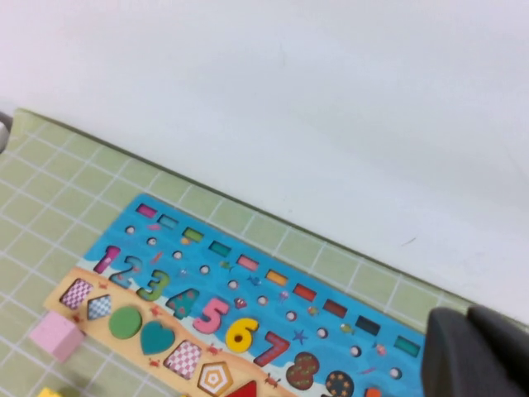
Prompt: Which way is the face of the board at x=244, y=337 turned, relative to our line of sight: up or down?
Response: Up.

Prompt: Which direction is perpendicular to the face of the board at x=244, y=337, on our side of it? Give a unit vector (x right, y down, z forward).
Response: [0.02, -0.57, -0.82]

